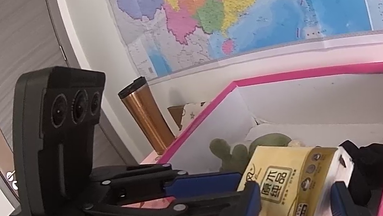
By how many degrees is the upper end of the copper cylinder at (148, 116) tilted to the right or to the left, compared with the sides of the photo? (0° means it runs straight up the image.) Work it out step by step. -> Ends: upper (130, 82); lower (168, 149)
Result: To the left by 30°.
